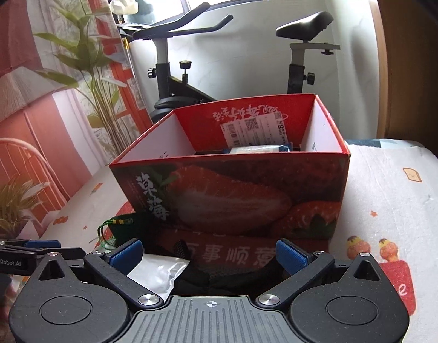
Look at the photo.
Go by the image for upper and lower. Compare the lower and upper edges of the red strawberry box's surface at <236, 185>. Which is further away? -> lower
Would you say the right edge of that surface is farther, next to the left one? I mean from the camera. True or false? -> false
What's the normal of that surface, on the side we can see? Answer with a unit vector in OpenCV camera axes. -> [-0.28, 0.57, -0.77]
